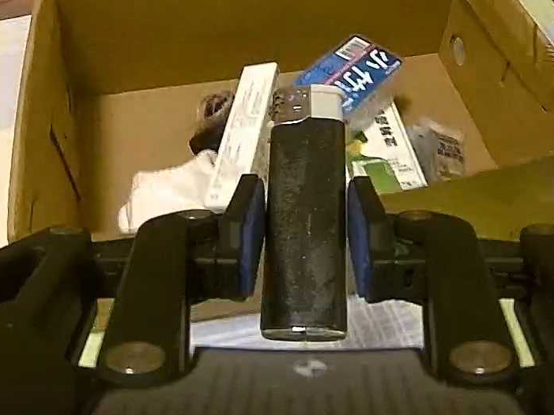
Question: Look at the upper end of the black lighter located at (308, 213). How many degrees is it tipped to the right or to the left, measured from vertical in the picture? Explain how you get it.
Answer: Ends: upper (313, 84); lower (303, 341)
Result: 2° to the right

